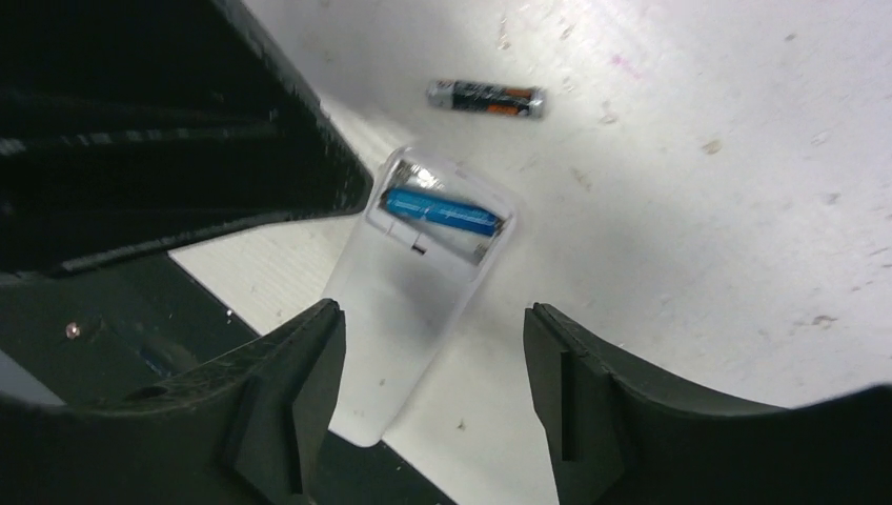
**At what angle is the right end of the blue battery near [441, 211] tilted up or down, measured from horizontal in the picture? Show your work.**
Ends: right [499, 225]; left [383, 196]
Result: down by 14 degrees

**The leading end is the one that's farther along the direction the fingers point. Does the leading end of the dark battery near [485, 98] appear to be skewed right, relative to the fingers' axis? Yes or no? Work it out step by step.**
Ends: left [427, 92]; right [543, 104]
Axis, right to left (right, down, forward): (-0.97, -0.17, 0.19)
Fingers: (-0.01, -0.77, 0.64)
Result: no

